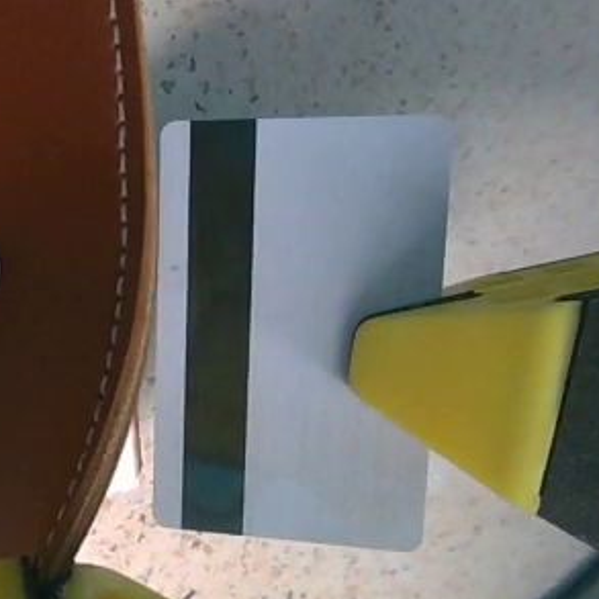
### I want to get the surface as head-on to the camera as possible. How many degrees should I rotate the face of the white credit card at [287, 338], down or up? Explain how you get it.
Normal (right, down, forward): (0.10, 0.12, -0.99)
Result: Turn it up by 9°

